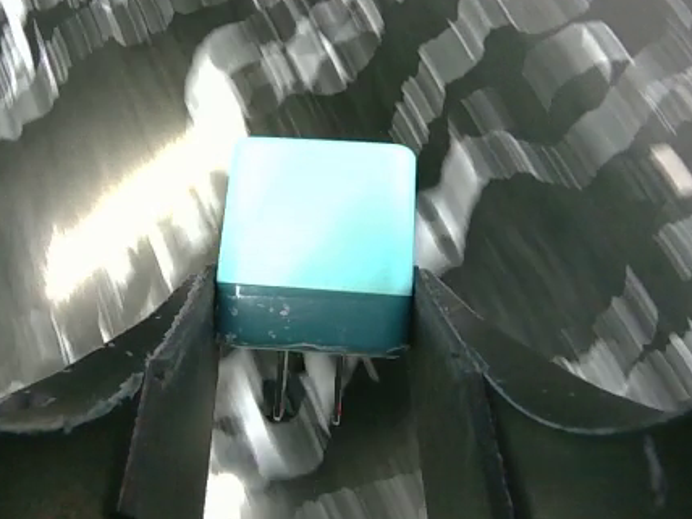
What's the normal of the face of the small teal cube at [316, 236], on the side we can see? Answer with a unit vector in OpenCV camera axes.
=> (0.00, -0.09, -1.00)
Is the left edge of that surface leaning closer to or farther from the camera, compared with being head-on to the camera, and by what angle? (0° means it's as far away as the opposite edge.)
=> Farther from the camera by 3 degrees
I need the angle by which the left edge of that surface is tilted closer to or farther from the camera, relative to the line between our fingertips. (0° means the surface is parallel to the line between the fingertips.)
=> Farther from the camera by 2 degrees
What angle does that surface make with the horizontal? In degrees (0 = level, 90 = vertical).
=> 8 degrees
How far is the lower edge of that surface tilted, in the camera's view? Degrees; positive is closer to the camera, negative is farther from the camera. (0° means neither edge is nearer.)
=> 7
